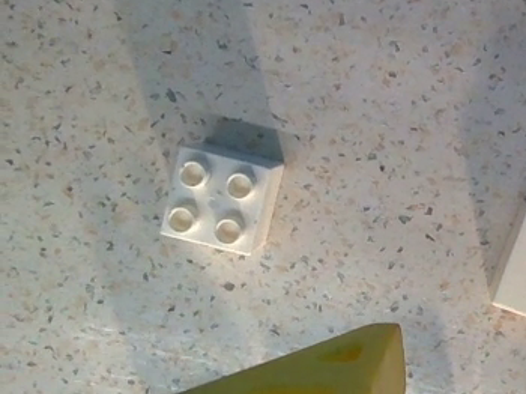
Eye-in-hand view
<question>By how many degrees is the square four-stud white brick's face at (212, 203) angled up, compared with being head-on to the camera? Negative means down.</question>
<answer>-8</answer>
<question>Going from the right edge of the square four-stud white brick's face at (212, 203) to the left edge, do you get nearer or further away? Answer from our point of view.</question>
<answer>further away</answer>
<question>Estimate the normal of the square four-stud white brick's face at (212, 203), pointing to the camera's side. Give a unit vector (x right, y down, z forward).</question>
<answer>x=-0.27, y=0.13, z=-0.95</answer>
